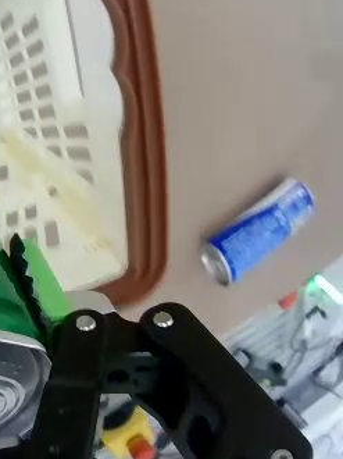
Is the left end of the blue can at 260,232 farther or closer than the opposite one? closer
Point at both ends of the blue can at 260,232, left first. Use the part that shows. 209,273 and 308,189
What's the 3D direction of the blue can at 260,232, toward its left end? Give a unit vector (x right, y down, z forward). (-0.79, 0.52, -0.32)
